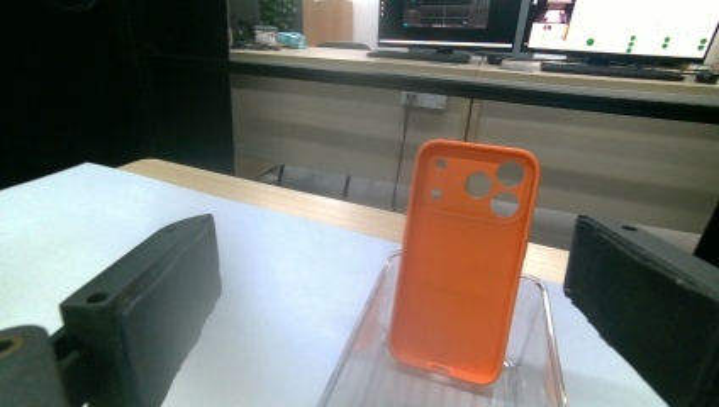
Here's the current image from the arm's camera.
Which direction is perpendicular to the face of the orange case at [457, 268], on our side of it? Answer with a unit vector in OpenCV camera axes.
x=-0.27, y=0.06, z=-0.96
